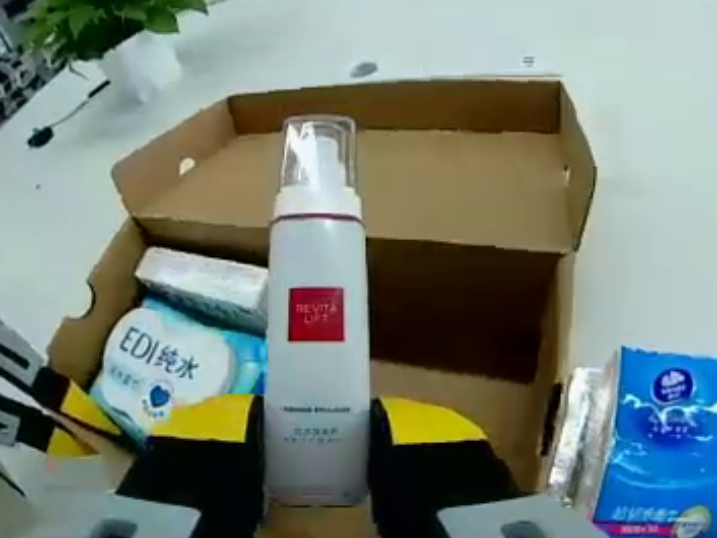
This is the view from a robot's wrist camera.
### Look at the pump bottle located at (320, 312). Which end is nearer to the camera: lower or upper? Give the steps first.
Ends: upper (321, 116); lower (315, 505)
Axis, lower to upper (right, down, forward): (-0.03, -0.93, 0.36)
Result: Lower.

